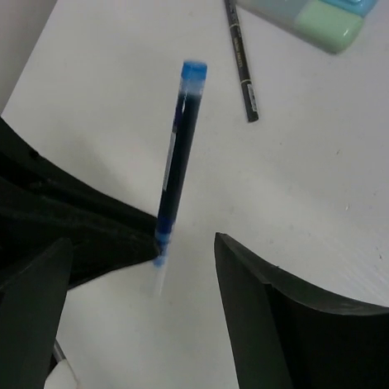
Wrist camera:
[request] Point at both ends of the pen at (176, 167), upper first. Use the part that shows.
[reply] (197, 61) and (156, 267)
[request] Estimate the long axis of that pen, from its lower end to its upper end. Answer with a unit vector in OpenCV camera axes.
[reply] [0.20, -0.79, -0.59]
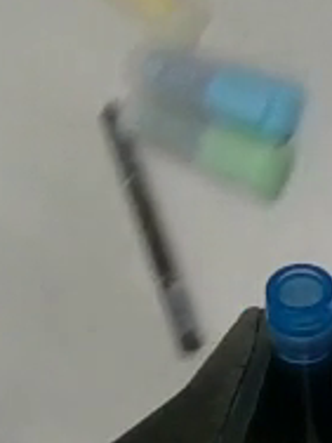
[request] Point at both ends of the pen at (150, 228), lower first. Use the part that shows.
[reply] (193, 352) and (107, 103)
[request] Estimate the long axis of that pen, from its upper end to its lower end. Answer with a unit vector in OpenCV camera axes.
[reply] [0.28, 0.80, -0.52]
